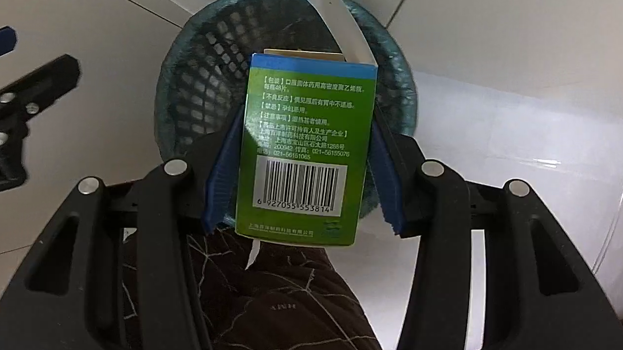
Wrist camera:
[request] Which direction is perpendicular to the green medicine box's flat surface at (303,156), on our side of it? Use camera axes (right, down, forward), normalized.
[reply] (-0.03, 0.28, -0.96)
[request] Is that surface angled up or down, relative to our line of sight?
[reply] down
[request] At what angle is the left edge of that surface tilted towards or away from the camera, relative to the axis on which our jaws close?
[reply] away by 3°
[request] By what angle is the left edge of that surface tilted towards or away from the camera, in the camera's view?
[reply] away by 3°
